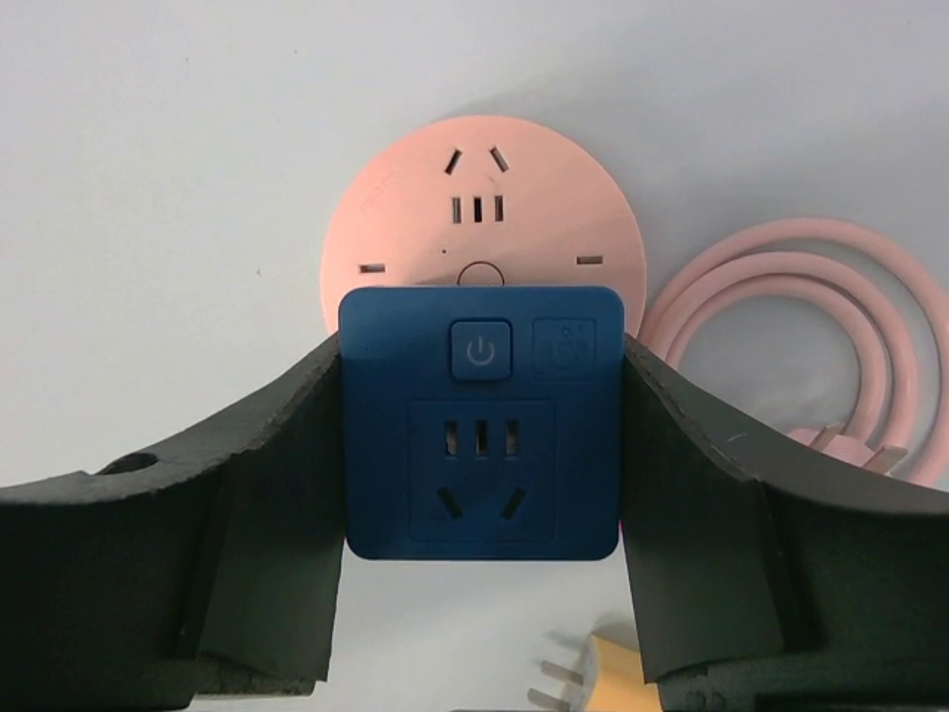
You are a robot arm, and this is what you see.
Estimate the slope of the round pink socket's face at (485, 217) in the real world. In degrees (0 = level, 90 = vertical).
1°
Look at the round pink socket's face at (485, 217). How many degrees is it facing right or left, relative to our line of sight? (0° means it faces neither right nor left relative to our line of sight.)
3° left
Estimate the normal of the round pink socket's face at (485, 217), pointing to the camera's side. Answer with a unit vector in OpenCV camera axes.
(-0.06, 0.01, -1.00)
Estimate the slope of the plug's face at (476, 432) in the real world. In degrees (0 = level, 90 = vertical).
3°
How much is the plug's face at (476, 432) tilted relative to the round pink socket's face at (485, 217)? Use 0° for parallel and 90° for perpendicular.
3°
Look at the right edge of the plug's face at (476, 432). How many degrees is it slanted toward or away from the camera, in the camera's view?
2° toward
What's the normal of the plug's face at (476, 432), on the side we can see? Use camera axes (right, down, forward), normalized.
(-0.04, 0.06, -1.00)
